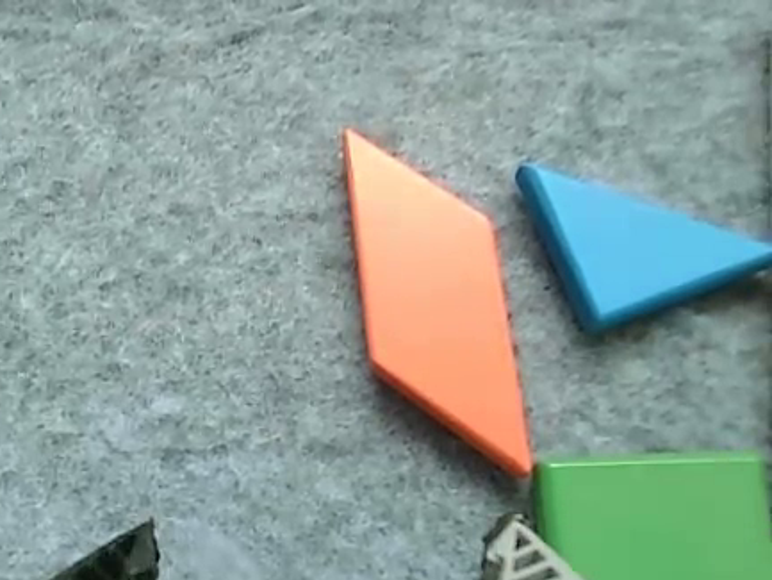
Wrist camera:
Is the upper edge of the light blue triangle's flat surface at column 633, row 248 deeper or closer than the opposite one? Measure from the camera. Deeper
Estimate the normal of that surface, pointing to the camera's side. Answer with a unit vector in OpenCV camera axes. [0.03, -0.35, -0.94]
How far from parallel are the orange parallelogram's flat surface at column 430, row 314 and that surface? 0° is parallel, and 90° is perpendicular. 1 degree
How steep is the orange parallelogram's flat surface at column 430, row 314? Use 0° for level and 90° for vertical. 1 degree
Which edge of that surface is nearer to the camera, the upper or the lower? The lower edge
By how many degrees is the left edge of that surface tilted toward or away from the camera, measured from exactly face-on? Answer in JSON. {"direction": "toward", "degrees": 6}
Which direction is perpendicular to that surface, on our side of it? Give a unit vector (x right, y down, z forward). [0.04, -0.36, -0.93]
